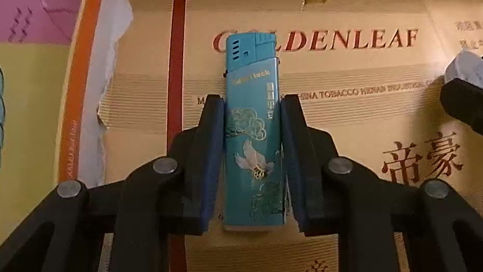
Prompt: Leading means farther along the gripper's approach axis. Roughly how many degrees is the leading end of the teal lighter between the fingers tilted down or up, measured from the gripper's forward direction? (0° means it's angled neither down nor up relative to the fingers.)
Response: 40 deg up

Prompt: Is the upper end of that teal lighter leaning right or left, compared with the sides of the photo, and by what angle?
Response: 0 deg

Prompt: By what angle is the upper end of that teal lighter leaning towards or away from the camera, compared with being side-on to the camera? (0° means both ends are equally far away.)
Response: 17 deg away from the camera

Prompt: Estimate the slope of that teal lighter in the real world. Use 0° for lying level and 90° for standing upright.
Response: 2 deg

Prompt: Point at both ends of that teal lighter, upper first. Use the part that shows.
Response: (252,32) and (253,230)

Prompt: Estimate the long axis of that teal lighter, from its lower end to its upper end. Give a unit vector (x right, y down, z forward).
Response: (0.01, -0.97, 0.25)

